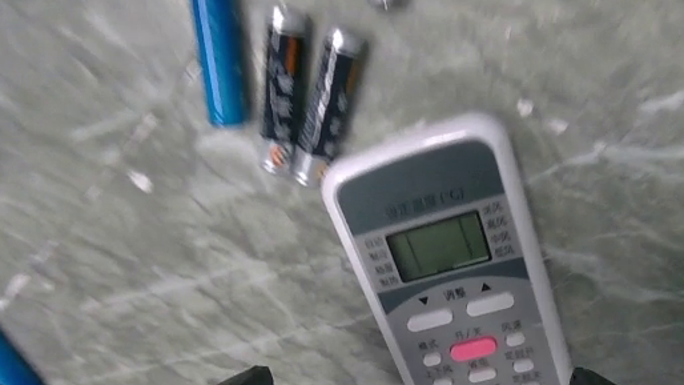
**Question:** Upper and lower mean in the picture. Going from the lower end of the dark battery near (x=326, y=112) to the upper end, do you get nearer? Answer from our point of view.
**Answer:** Yes.

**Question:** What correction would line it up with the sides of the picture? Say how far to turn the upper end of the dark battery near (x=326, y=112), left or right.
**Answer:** Turn it 16 degrees left.

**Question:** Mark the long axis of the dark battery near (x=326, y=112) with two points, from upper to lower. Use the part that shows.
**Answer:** (x=350, y=33) and (x=305, y=185)

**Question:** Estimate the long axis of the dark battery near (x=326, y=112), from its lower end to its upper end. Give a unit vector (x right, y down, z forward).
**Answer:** [0.31, -0.89, -0.33]

